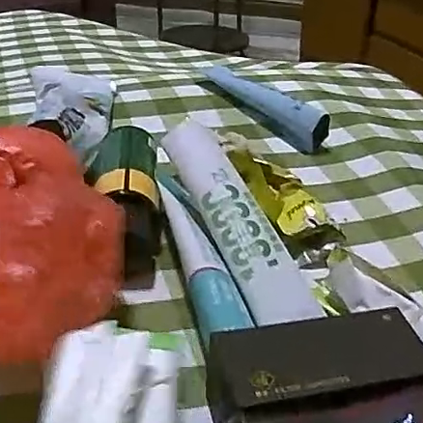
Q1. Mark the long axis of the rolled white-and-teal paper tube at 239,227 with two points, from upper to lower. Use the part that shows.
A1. 176,125 and 297,331

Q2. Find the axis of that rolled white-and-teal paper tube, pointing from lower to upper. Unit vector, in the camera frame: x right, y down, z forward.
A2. (-0.43, -0.75, 0.51)

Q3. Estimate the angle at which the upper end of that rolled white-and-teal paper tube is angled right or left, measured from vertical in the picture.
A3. left by 30 deg

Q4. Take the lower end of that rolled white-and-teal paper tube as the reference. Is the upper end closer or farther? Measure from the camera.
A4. farther

